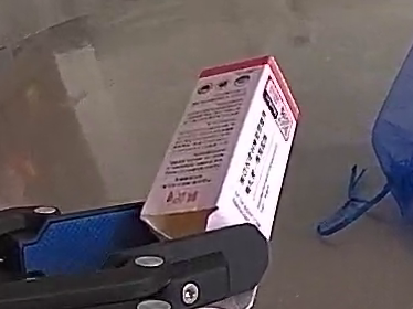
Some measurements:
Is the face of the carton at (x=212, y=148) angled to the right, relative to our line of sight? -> Nope
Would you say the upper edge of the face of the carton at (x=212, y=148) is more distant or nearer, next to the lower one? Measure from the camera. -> More distant
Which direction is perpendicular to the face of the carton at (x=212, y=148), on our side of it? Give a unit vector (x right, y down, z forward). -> x=-0.44, y=-0.69, z=-0.58
